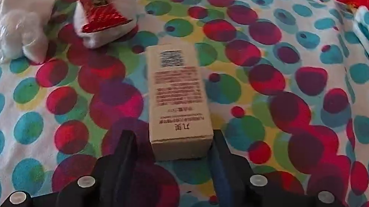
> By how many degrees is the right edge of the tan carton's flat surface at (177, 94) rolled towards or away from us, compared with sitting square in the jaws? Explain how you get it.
Normal (right, down, forward): [0.02, -0.47, -0.88]
Line between the fingertips: [1.00, 0.00, 0.07]
Result: towards us by 2°
